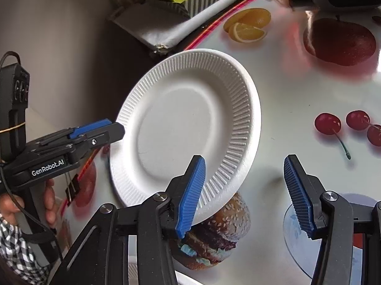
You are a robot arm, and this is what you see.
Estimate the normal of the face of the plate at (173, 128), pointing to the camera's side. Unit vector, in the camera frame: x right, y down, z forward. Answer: x=-0.56, y=-0.28, z=-0.78
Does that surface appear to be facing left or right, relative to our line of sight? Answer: left
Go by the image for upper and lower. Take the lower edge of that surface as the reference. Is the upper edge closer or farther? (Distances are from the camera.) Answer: farther
